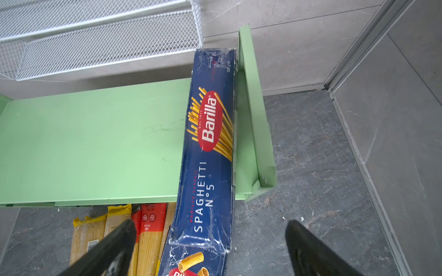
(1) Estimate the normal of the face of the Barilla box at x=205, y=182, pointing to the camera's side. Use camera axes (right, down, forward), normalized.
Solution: (-0.12, -0.33, -0.93)
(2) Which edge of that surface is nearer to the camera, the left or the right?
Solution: the right edge
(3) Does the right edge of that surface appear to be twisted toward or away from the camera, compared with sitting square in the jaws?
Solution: toward the camera
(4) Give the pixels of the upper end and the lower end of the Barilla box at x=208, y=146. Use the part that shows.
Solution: x=211, y=47 and x=206, y=252
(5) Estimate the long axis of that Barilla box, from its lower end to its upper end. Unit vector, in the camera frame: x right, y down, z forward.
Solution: (0.00, -0.93, 0.36)
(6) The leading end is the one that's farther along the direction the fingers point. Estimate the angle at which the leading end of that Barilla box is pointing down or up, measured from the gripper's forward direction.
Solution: up by 43°
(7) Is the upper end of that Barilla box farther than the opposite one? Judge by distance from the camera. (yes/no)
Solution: yes
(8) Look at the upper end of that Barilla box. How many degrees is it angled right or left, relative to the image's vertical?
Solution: right by 1°
